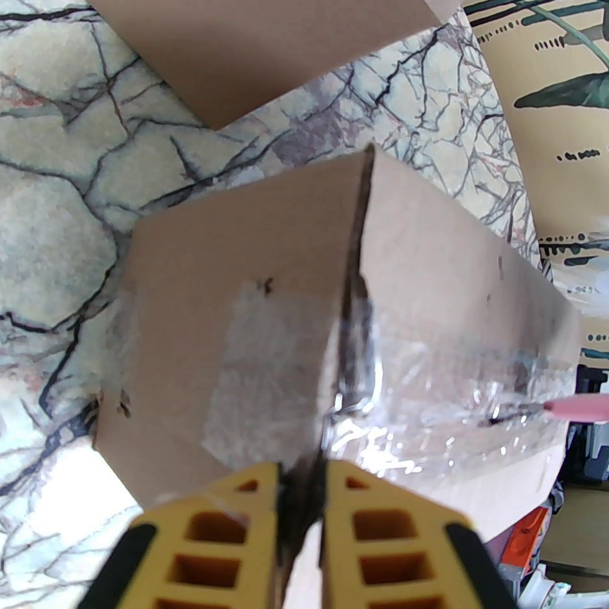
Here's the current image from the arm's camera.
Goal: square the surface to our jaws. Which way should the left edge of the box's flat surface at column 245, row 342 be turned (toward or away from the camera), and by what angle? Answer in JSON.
{"turn": "toward", "degrees": 51}

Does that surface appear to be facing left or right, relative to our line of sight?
Left

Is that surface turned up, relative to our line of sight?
Yes

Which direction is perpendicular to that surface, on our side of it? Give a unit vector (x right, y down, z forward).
x=-0.74, y=-0.19, z=-0.65

